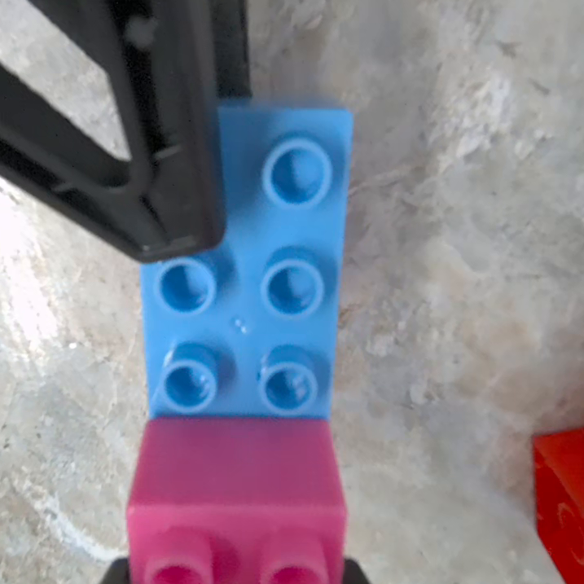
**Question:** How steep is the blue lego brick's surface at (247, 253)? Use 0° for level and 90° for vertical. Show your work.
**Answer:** Normal (right, down, forward): [0.05, 0.40, -0.92]
Up: [0.05, 0.41, -0.91]
Result: 0°.

